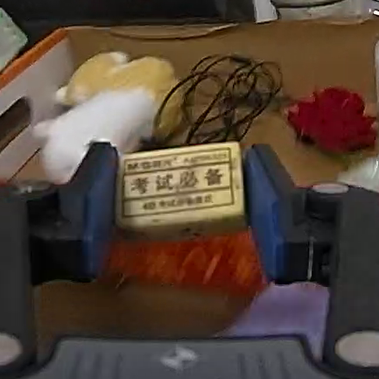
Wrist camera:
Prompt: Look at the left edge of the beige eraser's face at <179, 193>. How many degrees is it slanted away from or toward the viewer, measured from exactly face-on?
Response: 11 degrees away.

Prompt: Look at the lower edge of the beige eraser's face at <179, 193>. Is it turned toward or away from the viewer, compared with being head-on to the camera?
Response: Toward.

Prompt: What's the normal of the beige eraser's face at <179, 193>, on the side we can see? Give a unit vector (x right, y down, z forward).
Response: x=-0.15, y=-0.55, z=-0.82

